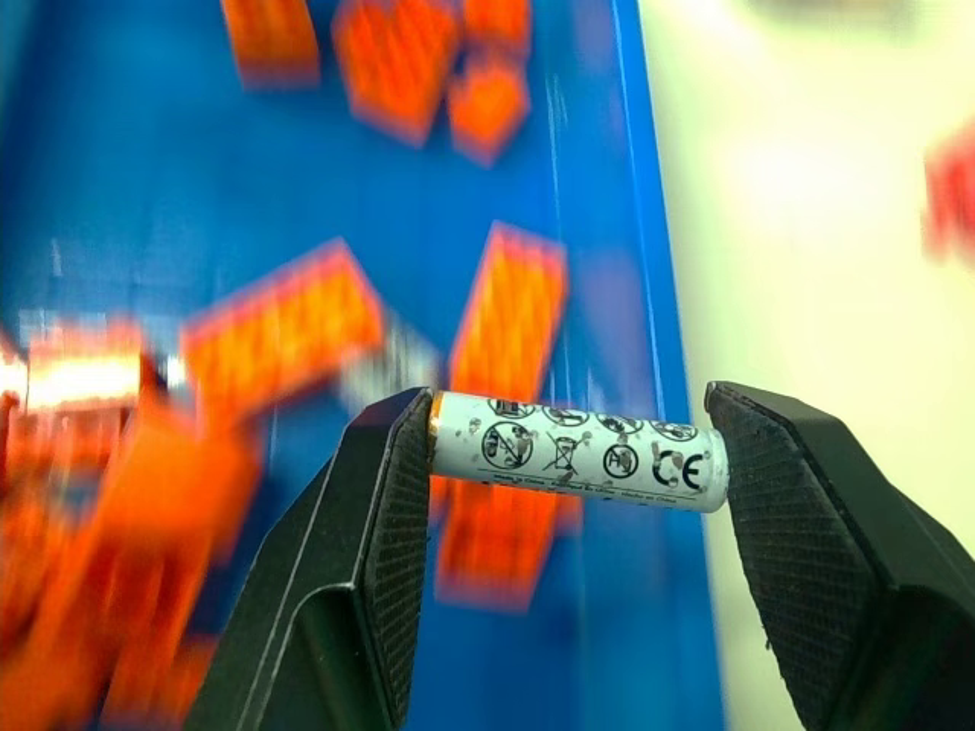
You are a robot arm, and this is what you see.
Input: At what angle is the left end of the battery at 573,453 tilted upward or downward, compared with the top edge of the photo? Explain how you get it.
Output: Ends: left 427,432; right 729,476
Result: up by 8°
